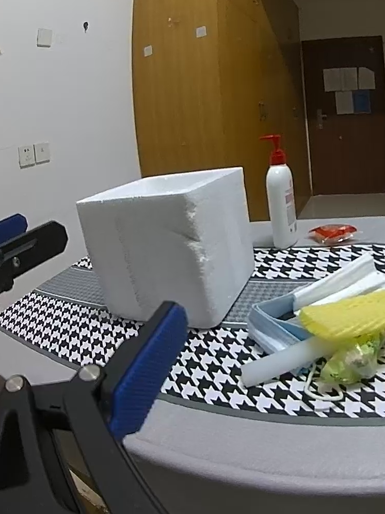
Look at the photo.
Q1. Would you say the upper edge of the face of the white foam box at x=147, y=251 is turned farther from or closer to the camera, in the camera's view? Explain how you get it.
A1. Normal (right, down, forward): (-0.42, 0.38, -0.82)
Result: closer

